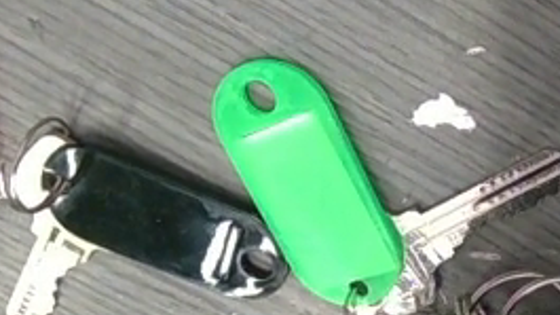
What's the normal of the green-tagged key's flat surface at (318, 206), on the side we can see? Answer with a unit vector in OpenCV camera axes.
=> [-0.35, 0.40, -0.84]
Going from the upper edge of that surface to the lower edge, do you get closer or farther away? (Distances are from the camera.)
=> Farther away
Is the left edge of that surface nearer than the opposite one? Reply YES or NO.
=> NO
